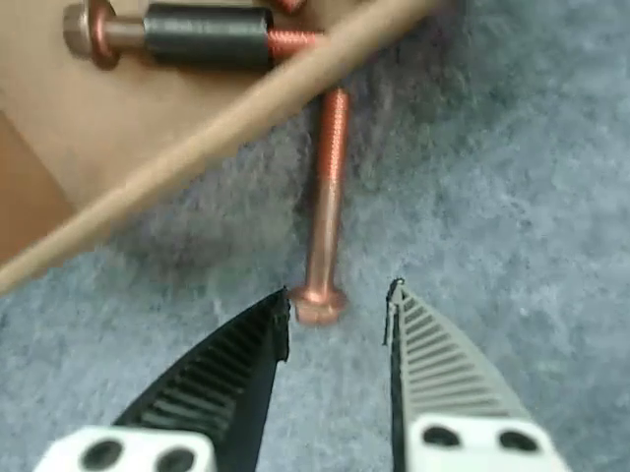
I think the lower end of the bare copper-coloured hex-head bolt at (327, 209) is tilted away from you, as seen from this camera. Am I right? Yep
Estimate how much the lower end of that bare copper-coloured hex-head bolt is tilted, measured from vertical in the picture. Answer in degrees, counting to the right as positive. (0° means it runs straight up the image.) -6
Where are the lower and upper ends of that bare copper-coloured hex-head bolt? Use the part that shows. (316, 324) and (339, 88)
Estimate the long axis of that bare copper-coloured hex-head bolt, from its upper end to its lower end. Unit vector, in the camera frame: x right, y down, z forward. x=-0.09, y=0.98, z=0.20
